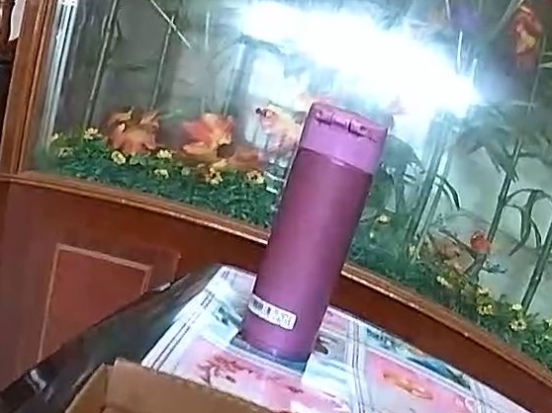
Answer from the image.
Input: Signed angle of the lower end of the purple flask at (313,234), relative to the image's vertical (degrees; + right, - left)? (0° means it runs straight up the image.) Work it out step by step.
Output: Ends: lower (272,360); upper (348,109)
Result: -17
